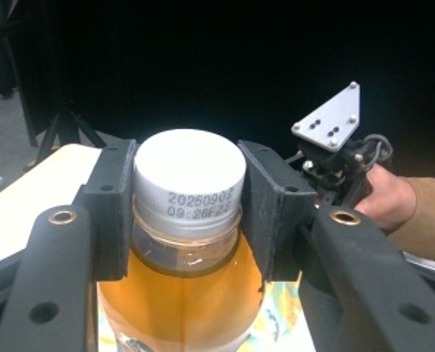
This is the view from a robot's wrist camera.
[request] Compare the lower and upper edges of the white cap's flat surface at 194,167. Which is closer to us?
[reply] lower
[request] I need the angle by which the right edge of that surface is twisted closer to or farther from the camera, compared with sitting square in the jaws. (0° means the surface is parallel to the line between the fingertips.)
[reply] 1 deg farther
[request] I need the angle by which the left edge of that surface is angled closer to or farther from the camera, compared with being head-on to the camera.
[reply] 6 deg closer
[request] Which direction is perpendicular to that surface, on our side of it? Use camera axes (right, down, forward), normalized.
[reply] (0.11, -0.80, -0.59)
